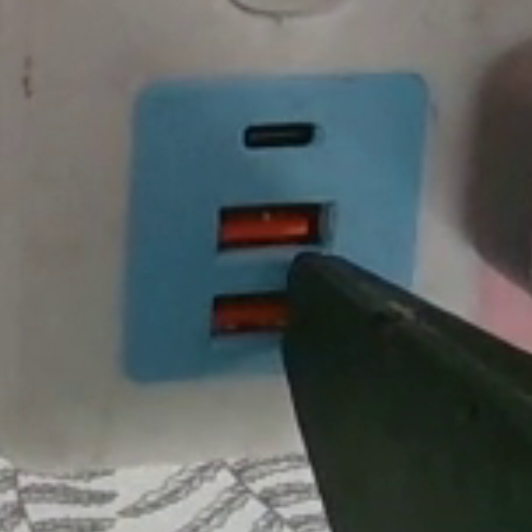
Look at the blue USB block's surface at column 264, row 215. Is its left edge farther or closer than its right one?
closer
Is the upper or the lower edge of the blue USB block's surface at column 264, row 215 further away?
lower
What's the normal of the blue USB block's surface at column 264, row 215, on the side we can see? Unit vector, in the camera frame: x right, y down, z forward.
(0.42, 0.33, -0.85)
